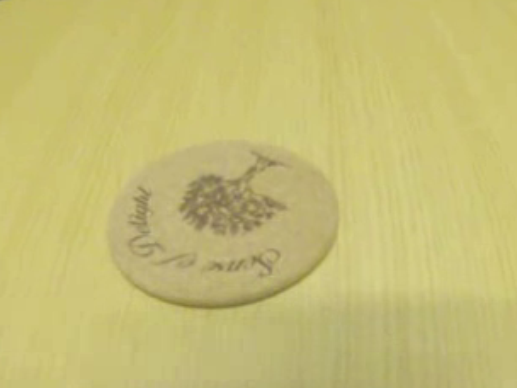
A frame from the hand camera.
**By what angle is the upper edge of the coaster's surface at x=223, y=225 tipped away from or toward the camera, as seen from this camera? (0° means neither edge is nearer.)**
Away by 41 degrees.

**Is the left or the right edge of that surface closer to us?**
Right.

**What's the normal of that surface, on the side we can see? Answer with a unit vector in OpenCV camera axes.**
x=-0.10, y=-0.70, z=-0.71

